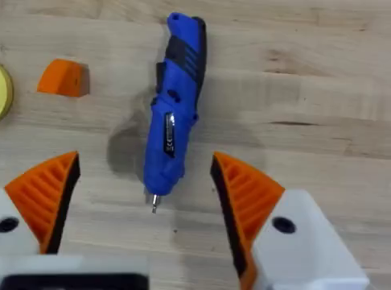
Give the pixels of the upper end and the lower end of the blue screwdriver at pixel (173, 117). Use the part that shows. (193, 15) and (154, 213)
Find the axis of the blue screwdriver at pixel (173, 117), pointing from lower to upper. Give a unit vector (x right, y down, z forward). (0.20, -0.98, -0.04)
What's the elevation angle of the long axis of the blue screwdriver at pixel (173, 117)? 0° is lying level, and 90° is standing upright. 3°
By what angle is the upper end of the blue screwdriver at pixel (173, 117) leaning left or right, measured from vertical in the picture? Right by 11°
